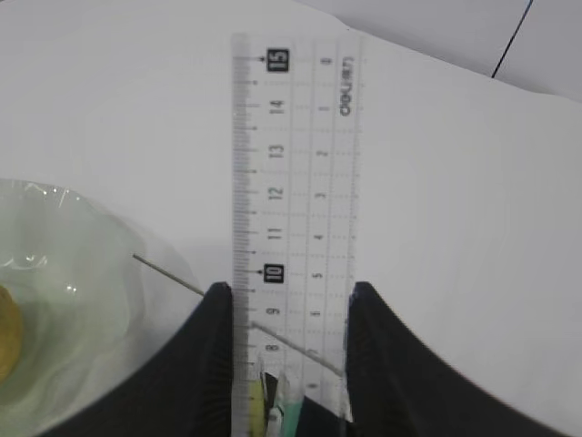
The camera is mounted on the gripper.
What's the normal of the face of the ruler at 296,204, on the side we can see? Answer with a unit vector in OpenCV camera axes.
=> (-0.03, 0.25, -0.97)
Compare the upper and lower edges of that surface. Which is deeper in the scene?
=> The lower edge.
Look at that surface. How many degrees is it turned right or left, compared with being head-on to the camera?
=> 1° left.
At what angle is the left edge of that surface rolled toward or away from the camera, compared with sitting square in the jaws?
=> 3° away from the camera.
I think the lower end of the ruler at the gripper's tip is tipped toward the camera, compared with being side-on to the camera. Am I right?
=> No.
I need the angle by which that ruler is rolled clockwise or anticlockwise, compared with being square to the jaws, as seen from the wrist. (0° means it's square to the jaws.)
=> 1° anticlockwise.
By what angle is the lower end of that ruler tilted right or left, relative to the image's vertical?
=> 0°.
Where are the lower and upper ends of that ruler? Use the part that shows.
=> 299,435 and 296,35
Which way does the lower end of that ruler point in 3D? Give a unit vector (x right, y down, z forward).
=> (0.01, 0.97, 0.25)
